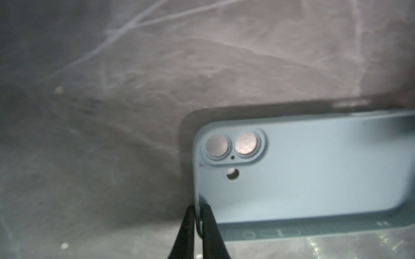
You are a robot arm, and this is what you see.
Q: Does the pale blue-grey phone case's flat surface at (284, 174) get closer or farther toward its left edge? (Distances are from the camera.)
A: closer
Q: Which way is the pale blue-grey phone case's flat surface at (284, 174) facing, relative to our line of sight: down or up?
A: down
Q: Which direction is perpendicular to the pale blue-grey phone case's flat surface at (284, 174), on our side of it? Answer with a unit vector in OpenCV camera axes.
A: (0.09, 0.29, -0.95)
